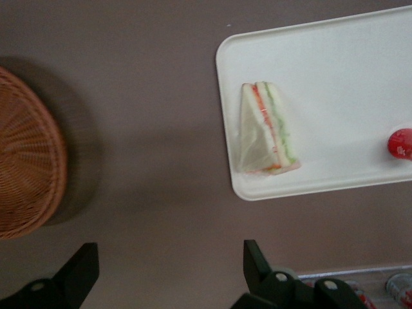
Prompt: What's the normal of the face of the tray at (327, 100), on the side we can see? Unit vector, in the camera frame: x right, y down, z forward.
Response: x=-0.04, y=0.23, z=-0.97

